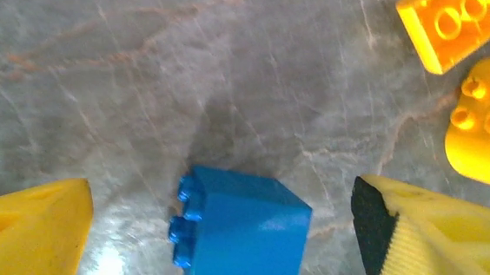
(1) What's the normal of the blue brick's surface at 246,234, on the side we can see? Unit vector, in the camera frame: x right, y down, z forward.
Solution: [0.30, 0.20, -0.93]
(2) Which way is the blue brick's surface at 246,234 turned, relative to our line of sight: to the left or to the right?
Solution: Right.
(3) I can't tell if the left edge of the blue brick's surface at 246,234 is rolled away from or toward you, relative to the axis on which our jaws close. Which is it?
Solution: Toward.
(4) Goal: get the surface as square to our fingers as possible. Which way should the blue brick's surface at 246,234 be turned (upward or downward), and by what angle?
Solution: Turn it 25 deg down.
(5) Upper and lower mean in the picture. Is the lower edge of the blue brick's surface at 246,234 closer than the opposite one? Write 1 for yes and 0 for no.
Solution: 0
